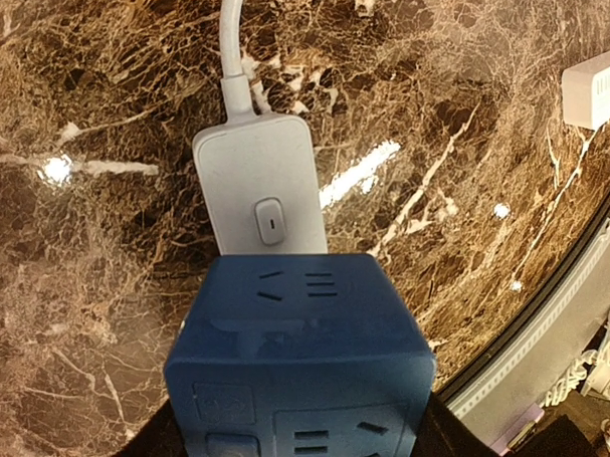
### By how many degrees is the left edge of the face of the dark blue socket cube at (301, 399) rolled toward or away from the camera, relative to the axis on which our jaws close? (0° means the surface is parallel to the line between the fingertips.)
2 degrees toward.

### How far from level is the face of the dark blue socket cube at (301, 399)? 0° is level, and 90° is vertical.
20 degrees.

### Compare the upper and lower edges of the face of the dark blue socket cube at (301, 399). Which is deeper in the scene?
Lower.

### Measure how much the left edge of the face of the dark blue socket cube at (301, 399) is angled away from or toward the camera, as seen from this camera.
4 degrees toward.

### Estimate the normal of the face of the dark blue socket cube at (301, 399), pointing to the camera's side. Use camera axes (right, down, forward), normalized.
[0.06, 0.28, -0.96]

